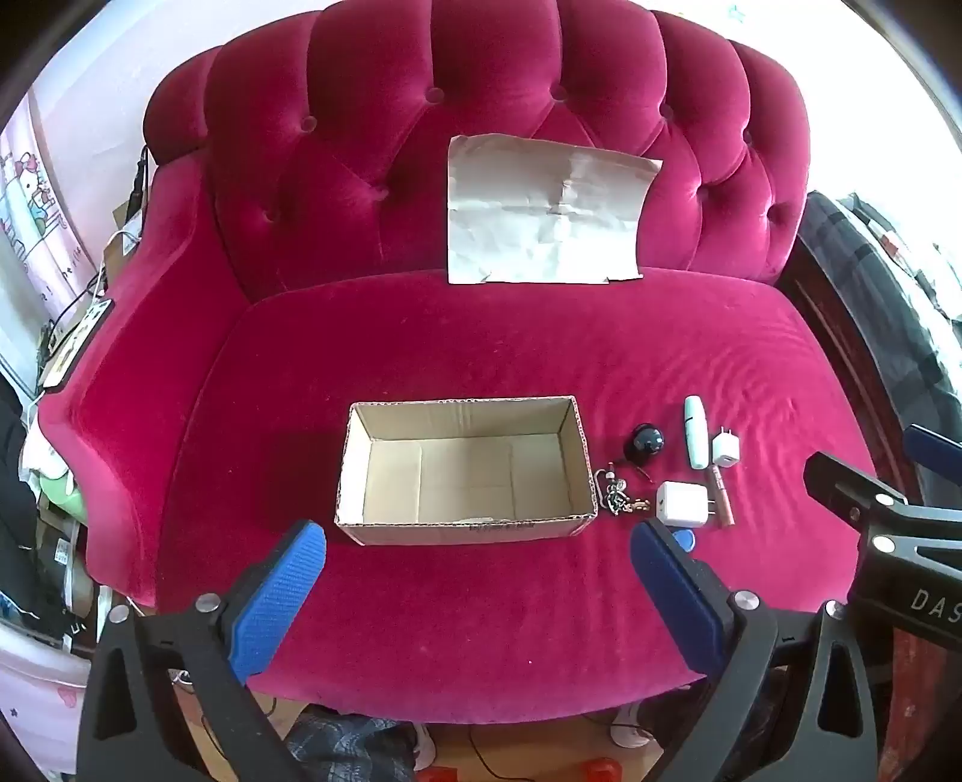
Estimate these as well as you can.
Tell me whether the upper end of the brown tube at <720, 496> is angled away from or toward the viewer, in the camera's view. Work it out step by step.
Ends: upper <710, 465>; lower <728, 527>
Axis, lower to upper (right, down, forward): [-0.10, -0.82, 0.56]
Result: Away from the viewer.
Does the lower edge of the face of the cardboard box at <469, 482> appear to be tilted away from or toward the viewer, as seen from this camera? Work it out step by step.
Normal (right, down, forward): [-0.01, -0.57, -0.82]
Result: Toward the viewer.
